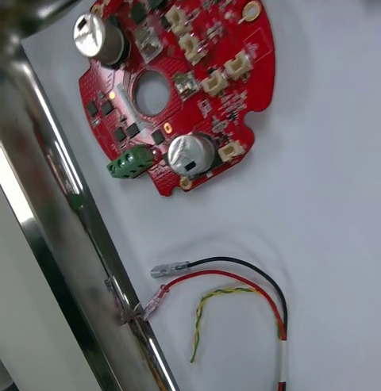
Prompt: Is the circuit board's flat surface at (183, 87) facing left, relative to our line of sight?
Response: Yes

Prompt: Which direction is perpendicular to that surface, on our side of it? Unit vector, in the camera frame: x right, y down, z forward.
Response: [-0.38, 0.17, -0.91]

